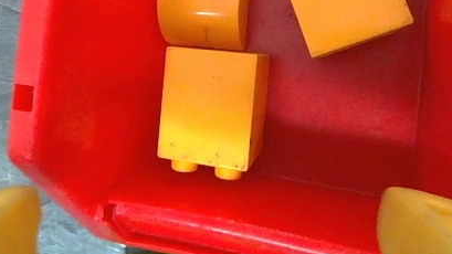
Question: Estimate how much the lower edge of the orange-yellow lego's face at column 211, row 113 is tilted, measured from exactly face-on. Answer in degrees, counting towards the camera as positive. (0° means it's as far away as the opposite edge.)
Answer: -7

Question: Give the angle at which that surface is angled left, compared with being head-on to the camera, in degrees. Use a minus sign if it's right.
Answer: 15

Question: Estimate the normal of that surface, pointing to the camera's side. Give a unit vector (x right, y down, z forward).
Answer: x=-0.23, y=0.14, z=-0.96

